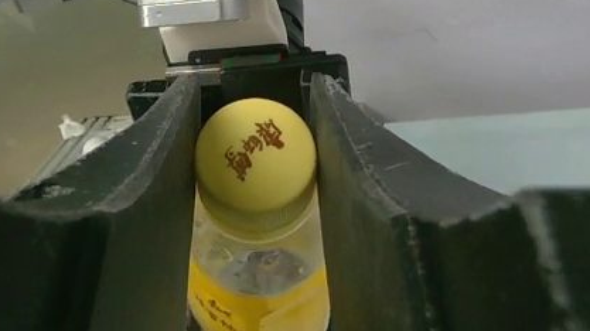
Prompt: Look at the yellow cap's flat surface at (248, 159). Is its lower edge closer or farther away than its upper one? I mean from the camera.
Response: Closer

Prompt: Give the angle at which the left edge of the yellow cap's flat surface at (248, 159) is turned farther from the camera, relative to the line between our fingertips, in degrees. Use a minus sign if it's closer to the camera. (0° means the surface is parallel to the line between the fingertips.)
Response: 0

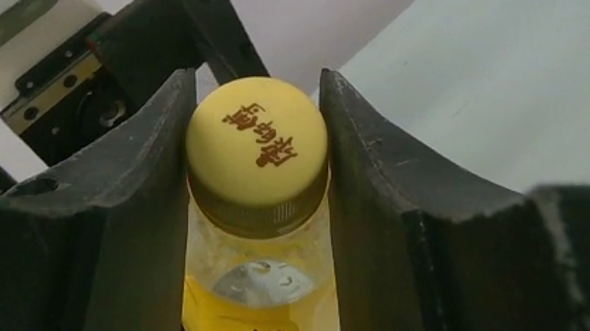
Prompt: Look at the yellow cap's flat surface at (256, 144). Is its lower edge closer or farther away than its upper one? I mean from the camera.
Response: Closer

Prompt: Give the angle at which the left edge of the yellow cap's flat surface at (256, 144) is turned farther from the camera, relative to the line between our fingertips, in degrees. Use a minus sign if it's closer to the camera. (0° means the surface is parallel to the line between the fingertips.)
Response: 1

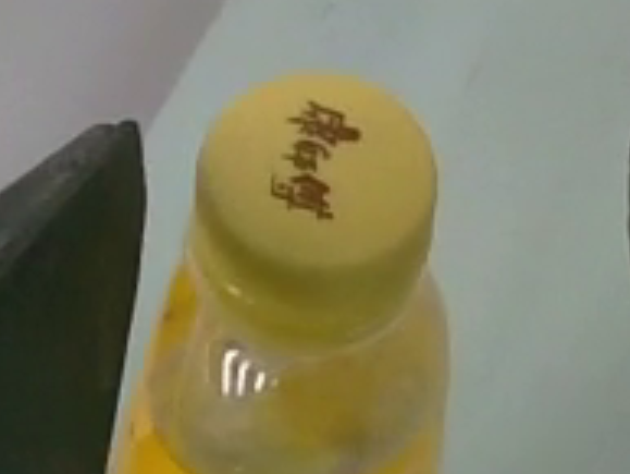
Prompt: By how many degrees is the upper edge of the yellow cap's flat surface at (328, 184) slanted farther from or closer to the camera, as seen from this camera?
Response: 17° farther from the camera

